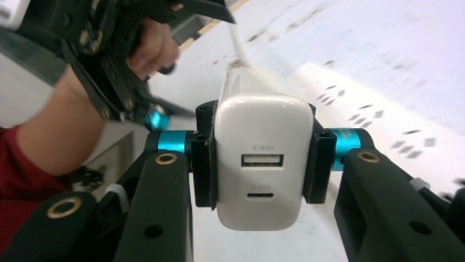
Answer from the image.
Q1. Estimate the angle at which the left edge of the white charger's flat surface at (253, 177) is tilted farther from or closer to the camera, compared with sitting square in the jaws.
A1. Farther by 2°

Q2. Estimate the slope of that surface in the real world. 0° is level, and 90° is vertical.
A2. 63°

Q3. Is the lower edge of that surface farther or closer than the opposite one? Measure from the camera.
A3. Farther

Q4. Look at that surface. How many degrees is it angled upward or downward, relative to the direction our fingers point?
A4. Down by 4°

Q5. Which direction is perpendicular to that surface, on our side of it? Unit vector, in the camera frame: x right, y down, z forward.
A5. (-0.03, 0.36, -0.93)

